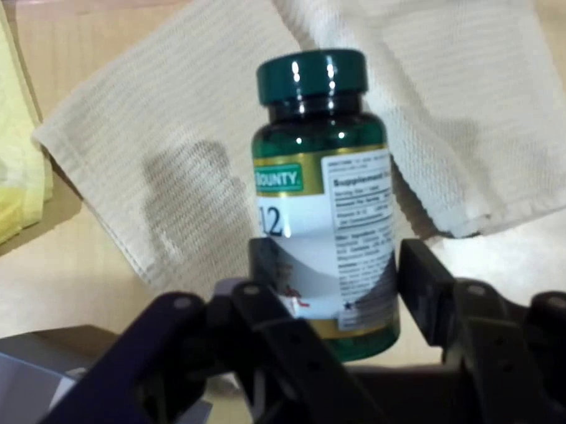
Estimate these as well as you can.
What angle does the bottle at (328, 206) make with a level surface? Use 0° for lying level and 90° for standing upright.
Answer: 10 degrees
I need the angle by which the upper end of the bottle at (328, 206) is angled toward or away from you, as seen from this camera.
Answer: toward me by 7 degrees
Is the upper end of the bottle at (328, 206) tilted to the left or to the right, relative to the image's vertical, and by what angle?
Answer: to the left by 7 degrees
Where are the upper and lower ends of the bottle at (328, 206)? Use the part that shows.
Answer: (308, 50) and (348, 360)
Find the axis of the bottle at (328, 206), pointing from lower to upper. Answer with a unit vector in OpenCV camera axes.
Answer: x=-0.14, y=-0.98, z=-0.10
